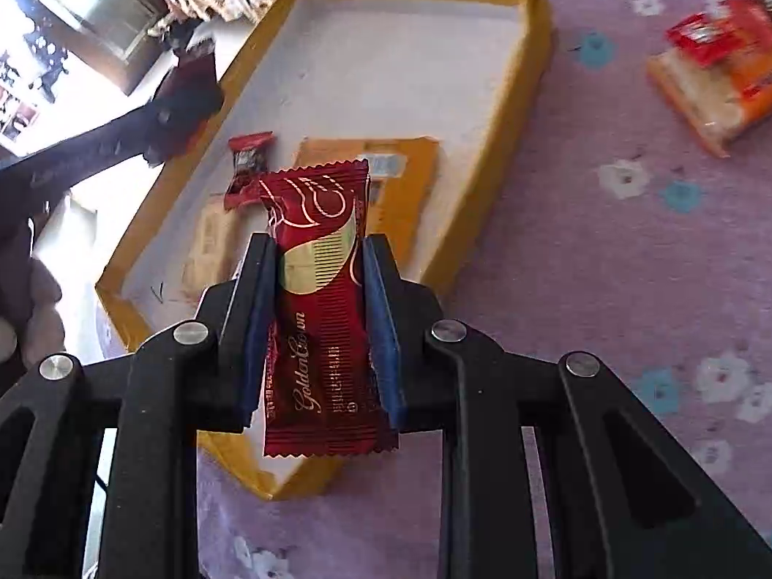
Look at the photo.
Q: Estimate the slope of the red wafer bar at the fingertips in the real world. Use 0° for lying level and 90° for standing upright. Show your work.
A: Ends: lower (316, 456); upper (321, 161)
Axis, upper to lower (right, down, forward): x=0.05, y=0.97, z=-0.24
Up: x=-0.43, y=-0.26, z=-0.87
Result: 4 degrees
